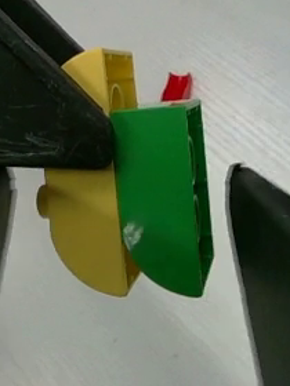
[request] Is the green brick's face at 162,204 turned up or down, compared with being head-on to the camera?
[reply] Down.
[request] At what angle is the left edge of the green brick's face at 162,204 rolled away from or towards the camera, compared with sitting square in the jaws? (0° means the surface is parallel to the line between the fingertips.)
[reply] 25 degrees away from the camera.
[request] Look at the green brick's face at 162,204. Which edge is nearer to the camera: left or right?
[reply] The right edge.
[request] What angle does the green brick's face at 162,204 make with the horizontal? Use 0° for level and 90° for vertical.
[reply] 29 degrees.
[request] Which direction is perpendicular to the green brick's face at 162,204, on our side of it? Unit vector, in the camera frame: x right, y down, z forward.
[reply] x=-0.40, y=0.21, z=-0.89
